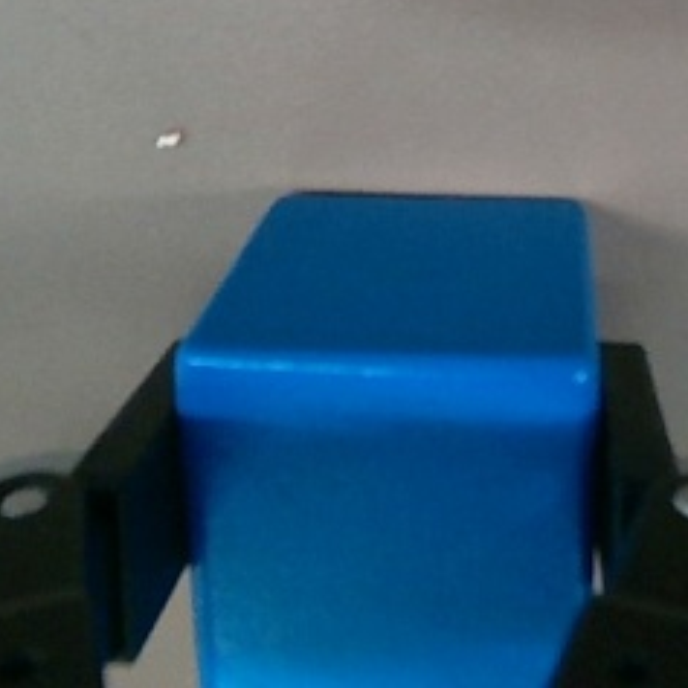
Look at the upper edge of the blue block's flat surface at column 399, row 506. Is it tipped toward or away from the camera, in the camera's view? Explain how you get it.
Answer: Normal (right, down, forward): (-0.17, 0.44, -0.88)
Result: Toward.
